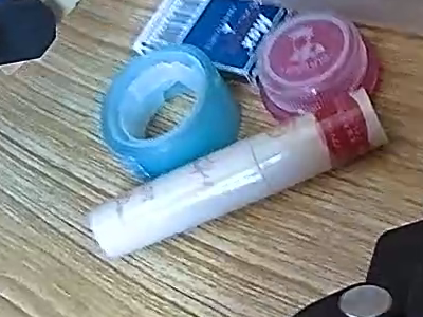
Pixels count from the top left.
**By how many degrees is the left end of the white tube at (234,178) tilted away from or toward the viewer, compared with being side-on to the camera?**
15 deg away from the viewer

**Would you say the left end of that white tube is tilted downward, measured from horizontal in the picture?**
yep

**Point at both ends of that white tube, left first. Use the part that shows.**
(93,239) and (376,114)

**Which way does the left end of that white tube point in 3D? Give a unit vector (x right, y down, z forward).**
(-0.88, 0.40, 0.27)

